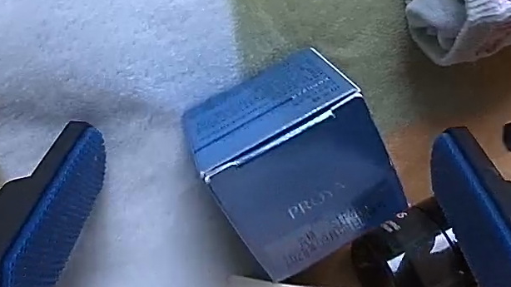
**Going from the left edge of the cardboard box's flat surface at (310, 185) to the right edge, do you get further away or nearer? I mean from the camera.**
Further away.

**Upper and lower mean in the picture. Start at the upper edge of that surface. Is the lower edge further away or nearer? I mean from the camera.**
Further away.

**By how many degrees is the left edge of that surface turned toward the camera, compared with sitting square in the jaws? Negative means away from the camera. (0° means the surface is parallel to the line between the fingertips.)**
16

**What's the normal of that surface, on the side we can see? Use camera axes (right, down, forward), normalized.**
x=0.26, y=0.39, z=-0.88

